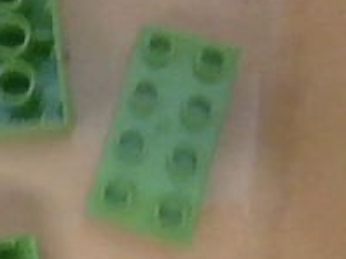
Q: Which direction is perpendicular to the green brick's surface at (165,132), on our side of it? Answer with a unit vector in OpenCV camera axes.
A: (0.16, -0.20, -0.97)
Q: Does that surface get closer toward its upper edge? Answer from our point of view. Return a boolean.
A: False
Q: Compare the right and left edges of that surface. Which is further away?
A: The right edge
